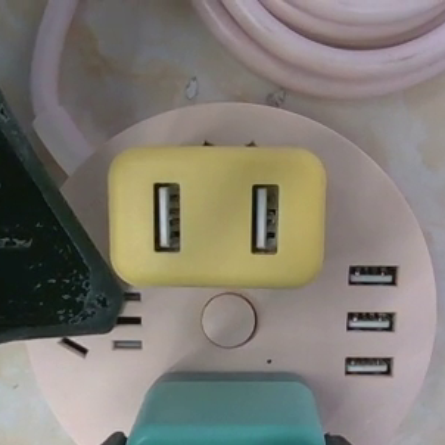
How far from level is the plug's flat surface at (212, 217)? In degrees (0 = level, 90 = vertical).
0 degrees

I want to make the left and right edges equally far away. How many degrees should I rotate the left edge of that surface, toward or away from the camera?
turn it toward the camera by 4 degrees

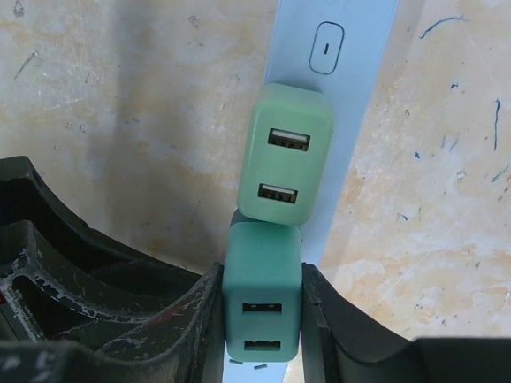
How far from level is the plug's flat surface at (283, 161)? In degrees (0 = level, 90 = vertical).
5 degrees

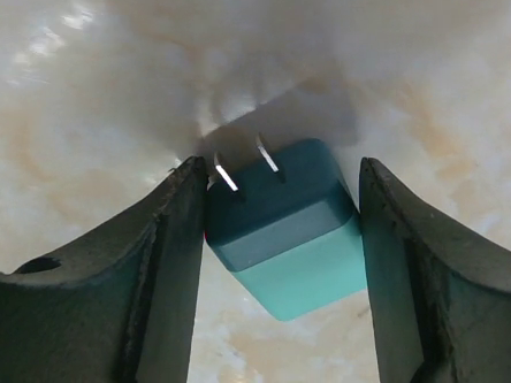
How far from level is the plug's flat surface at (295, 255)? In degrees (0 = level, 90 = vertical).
2 degrees

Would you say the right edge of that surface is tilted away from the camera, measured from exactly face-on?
yes

